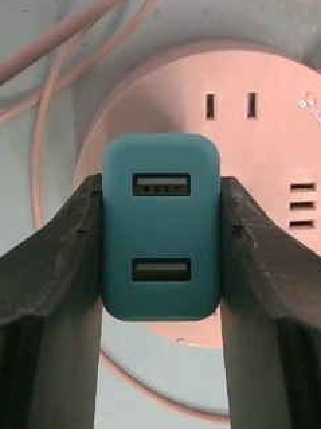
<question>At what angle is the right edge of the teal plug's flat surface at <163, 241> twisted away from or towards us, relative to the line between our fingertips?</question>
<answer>Away by 3 degrees.</answer>
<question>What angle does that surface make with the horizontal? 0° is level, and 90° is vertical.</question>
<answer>18 degrees.</answer>
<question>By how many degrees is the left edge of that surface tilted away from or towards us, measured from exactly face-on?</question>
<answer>Towards by 2 degrees.</answer>
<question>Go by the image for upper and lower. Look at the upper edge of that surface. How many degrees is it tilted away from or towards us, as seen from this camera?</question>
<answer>Towards by 7 degrees.</answer>
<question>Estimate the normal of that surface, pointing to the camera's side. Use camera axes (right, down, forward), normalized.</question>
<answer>[0.03, 0.08, -1.00]</answer>
